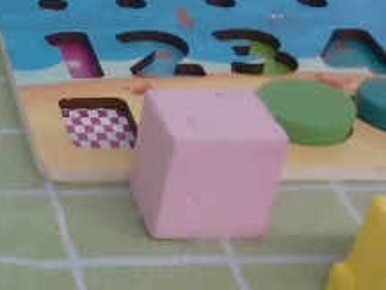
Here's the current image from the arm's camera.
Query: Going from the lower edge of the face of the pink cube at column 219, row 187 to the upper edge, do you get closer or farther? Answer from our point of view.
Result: closer
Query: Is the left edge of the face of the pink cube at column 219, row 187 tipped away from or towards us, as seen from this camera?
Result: towards
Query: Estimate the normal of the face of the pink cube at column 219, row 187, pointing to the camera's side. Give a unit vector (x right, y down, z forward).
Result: [0.29, 0.48, -0.83]
